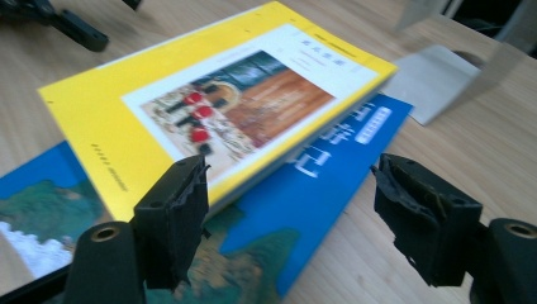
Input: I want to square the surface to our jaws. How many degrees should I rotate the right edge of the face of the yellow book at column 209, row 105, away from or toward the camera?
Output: Turn it toward the camera by 3°
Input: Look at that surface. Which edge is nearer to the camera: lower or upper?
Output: The lower edge
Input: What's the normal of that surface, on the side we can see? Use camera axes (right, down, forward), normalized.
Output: (0.06, -0.60, -0.80)
